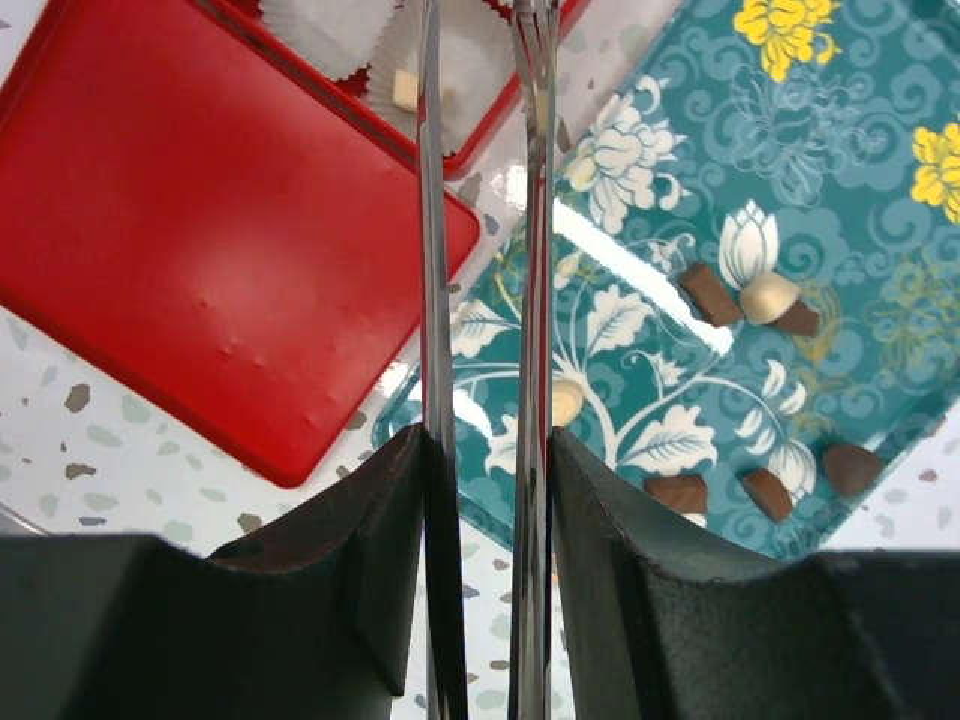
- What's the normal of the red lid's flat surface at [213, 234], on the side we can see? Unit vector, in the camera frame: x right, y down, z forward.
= x=-0.01, y=0.19, z=-0.98
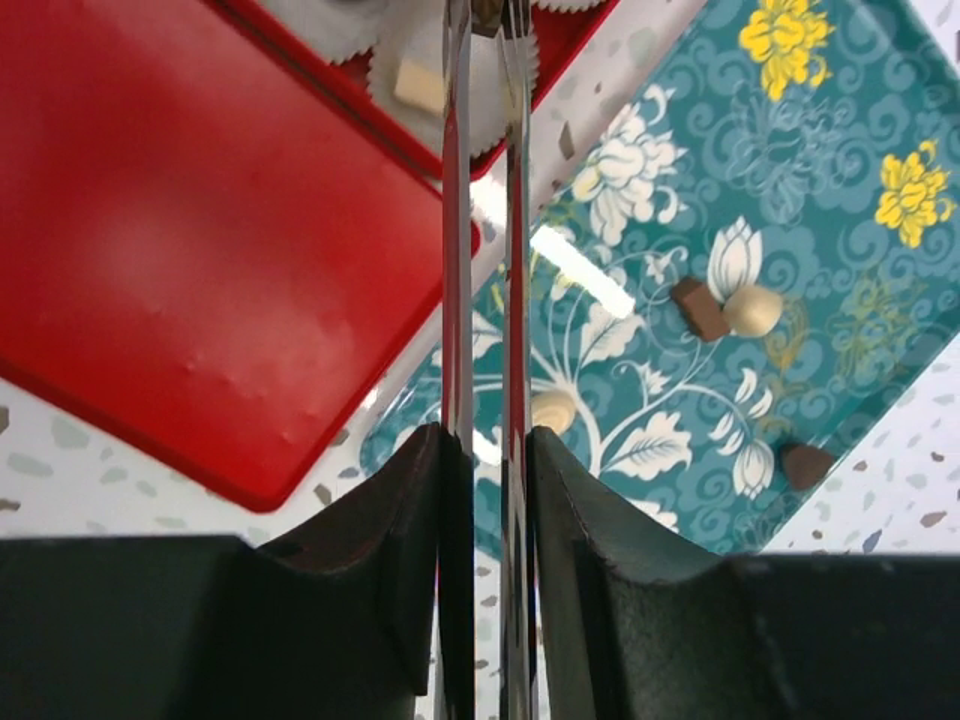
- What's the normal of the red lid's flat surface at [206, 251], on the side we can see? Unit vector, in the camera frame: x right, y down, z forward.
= x=0.18, y=0.28, z=-0.94
